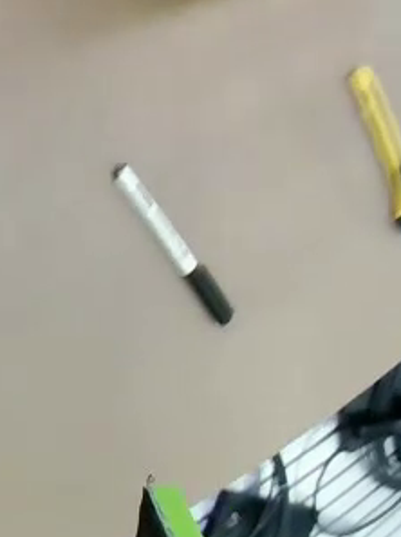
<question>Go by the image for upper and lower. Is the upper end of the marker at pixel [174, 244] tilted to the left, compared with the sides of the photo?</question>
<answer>yes</answer>
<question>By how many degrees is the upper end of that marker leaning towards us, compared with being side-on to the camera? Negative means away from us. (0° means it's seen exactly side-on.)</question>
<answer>17</answer>
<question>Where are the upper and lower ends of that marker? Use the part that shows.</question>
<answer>[116, 168] and [228, 322]</answer>
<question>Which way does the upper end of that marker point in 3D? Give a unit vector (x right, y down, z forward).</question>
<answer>[-0.55, -0.76, -0.34]</answer>
